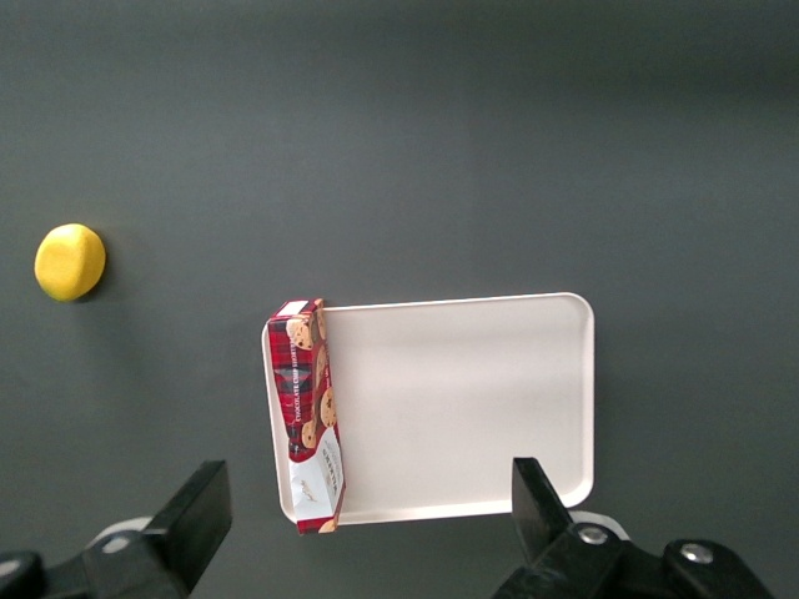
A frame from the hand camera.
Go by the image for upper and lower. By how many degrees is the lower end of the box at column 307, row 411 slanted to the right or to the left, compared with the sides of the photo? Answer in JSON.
{"direction": "right", "degrees": 8}
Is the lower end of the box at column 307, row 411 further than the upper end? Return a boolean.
true
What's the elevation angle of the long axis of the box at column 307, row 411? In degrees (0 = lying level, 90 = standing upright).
1°
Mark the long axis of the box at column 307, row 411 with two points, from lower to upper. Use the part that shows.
column 324, row 531 and column 292, row 300
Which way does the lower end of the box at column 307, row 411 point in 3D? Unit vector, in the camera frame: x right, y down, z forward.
(0.10, 0.98, 0.15)
